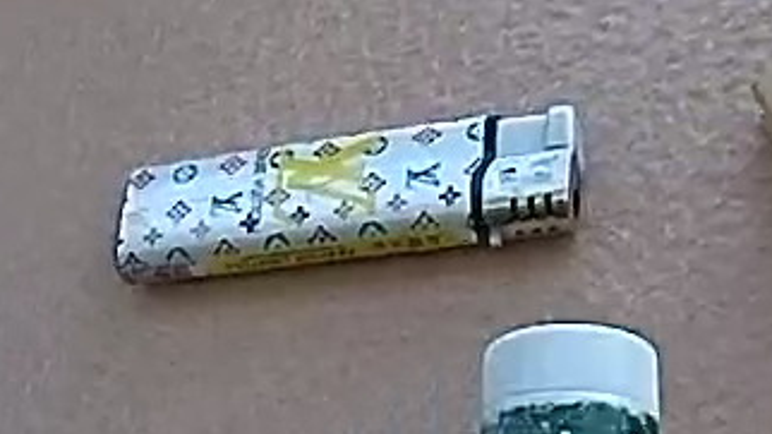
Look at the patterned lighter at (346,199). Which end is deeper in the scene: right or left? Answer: Left
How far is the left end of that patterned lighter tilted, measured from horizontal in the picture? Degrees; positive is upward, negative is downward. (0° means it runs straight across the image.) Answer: -8
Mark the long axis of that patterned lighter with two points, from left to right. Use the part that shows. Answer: (111,232) and (581,169)
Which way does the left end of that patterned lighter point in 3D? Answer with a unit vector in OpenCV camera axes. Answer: [-0.95, 0.12, 0.28]
